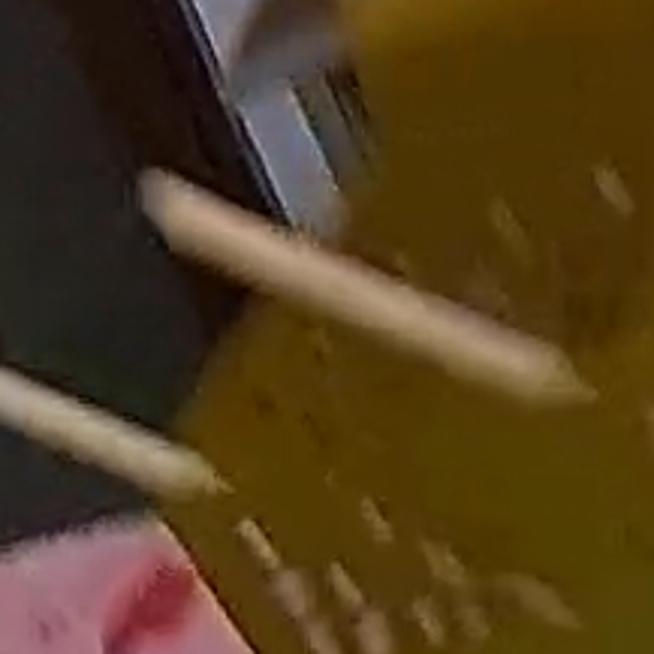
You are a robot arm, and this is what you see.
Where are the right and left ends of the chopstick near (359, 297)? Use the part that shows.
(588, 397) and (136, 192)
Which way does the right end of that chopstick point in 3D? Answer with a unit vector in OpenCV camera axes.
[0.91, 0.36, 0.22]
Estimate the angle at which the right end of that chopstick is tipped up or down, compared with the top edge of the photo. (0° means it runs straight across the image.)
down by 24°
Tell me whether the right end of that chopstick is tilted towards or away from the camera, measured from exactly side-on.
away
